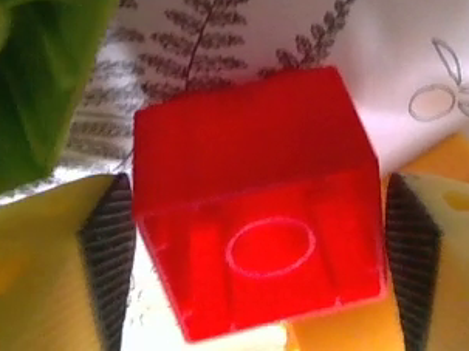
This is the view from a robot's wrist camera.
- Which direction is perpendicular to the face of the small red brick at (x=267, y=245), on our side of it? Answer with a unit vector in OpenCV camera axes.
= x=0.11, y=0.64, z=-0.76
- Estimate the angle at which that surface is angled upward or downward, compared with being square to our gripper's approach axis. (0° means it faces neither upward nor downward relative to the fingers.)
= 3 degrees upward
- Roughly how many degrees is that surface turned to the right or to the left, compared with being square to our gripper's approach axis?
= 8 degrees to the right
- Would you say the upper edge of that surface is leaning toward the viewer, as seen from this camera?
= Yes
